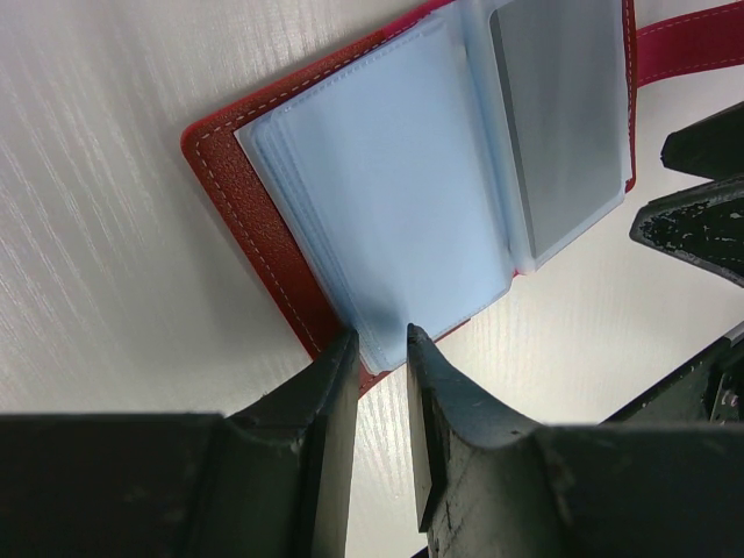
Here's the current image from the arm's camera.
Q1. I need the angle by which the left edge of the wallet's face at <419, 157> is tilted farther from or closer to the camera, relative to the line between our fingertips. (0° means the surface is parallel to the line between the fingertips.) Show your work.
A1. Normal (right, down, forward): (0.45, 0.37, -0.81)
Line between the fingertips: (1.00, 0.00, -0.03)
Result: closer to the camera by 28 deg

